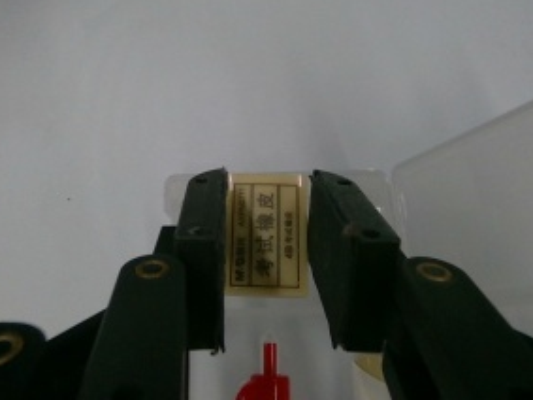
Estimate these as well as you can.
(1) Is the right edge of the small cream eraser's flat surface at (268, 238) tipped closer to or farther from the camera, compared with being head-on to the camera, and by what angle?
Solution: farther by 6°
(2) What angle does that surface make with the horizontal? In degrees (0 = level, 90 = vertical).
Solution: 18°
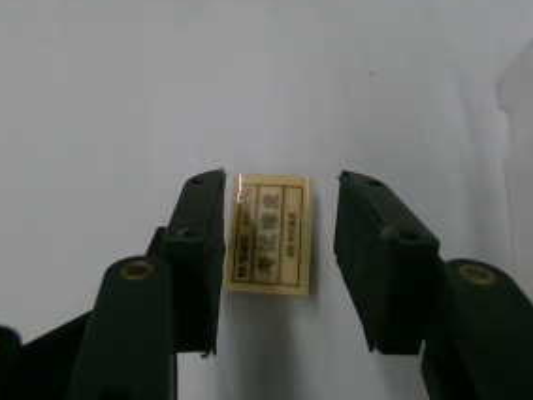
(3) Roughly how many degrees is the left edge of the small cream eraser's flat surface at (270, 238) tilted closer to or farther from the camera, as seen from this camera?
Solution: farther by 1°
